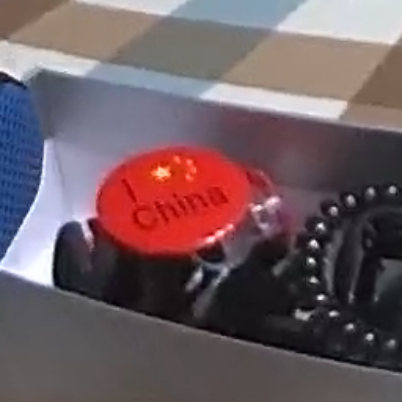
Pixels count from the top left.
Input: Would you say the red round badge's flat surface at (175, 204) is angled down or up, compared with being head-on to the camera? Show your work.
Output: Normal (right, down, forward): x=-0.14, y=-0.70, z=-0.70
Result: up
